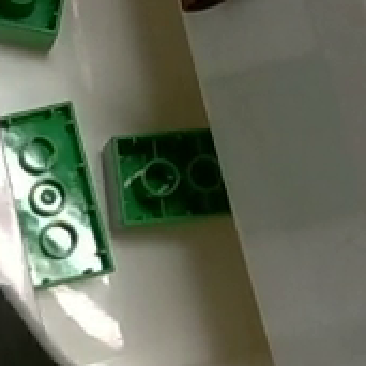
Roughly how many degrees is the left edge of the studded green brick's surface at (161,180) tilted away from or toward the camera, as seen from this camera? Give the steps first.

Normal (right, down, forward): x=0.04, y=-0.11, z=-0.99
Result: toward by 1°

